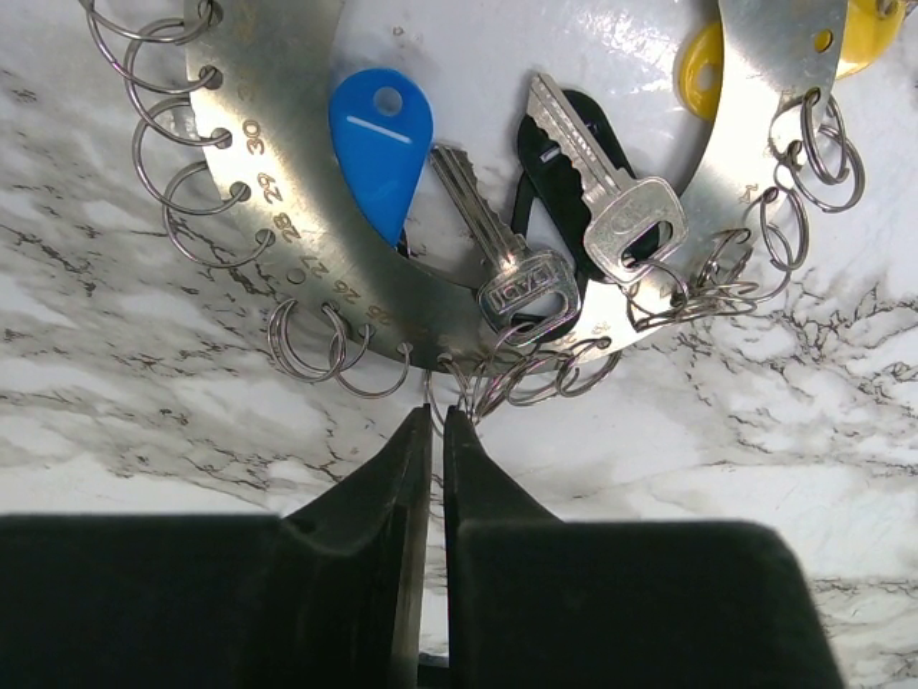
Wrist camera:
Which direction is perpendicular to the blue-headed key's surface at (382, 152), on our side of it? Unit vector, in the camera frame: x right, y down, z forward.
(0.08, 0.52, -0.85)
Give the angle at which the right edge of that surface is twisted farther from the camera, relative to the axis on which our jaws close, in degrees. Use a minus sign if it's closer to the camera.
5
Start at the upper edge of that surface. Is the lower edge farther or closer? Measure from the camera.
farther
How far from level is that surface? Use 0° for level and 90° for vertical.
3 degrees
